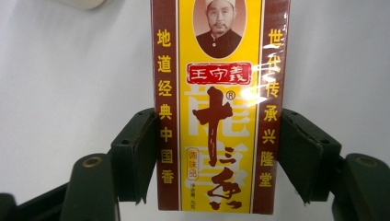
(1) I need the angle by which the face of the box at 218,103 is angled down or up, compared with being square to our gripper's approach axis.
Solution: 7° up.
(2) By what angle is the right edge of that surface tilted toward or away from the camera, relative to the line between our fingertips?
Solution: 4° toward the camera.
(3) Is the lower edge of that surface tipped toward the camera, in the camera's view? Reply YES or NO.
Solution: NO
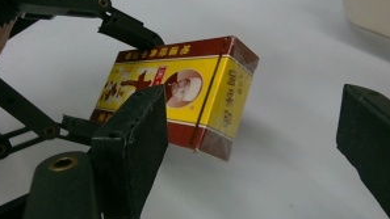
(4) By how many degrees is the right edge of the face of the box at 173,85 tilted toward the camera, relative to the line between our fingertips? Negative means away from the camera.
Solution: 36
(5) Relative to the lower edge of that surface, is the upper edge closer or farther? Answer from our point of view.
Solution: Farther.
